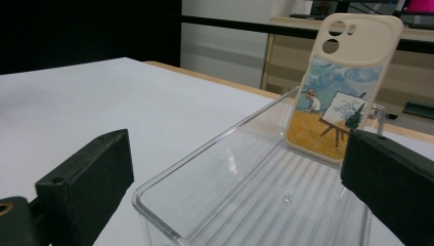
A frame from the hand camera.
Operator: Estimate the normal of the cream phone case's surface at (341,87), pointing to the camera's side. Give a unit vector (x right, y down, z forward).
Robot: (-0.52, -0.05, -0.86)
